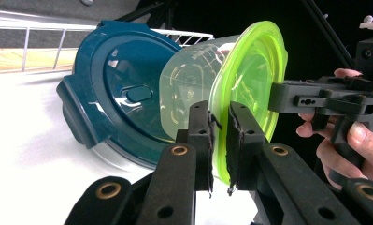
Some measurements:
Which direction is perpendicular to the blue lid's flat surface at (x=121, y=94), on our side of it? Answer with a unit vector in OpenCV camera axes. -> [0.61, -0.45, -0.66]
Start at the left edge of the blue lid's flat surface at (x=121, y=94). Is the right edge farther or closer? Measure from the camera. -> farther
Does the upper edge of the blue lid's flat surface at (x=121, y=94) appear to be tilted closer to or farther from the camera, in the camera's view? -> farther from the camera
